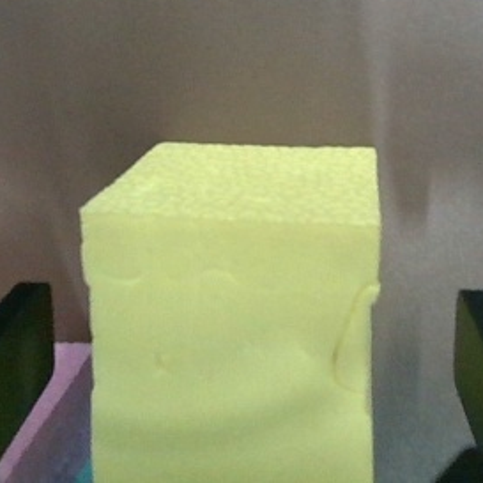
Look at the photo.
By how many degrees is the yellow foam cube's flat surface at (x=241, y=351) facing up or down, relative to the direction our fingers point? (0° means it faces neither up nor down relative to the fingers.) 2° down
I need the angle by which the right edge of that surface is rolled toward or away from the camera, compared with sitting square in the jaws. 2° toward
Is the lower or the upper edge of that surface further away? lower
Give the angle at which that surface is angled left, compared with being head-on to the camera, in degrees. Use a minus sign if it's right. 8
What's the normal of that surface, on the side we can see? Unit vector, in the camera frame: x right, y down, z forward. (-0.12, 0.36, -0.93)
